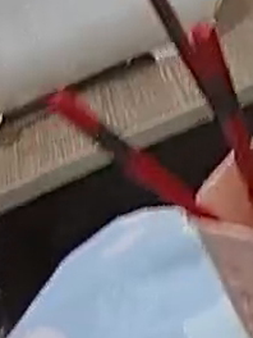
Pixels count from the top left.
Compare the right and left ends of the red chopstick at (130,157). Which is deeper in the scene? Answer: right
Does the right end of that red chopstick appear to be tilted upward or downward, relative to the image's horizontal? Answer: down
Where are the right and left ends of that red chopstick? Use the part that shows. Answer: (212,222) and (50,92)
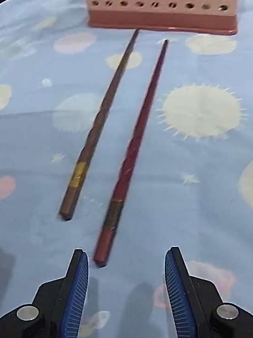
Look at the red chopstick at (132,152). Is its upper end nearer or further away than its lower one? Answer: further away
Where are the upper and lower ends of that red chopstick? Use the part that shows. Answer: (167,40) and (97,266)
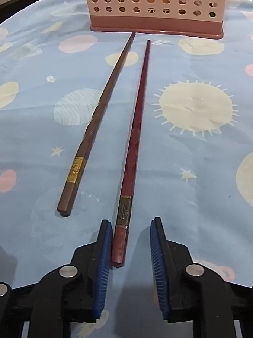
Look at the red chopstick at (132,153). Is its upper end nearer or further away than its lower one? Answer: further away
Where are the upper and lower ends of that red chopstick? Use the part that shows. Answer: (149,39) and (116,266)
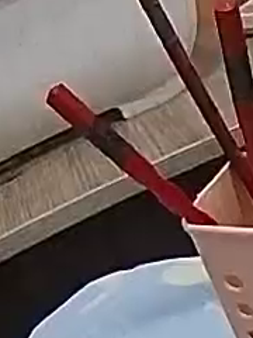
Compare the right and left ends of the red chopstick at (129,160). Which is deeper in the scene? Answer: right
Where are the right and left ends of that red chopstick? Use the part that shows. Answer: (211,230) and (50,89)
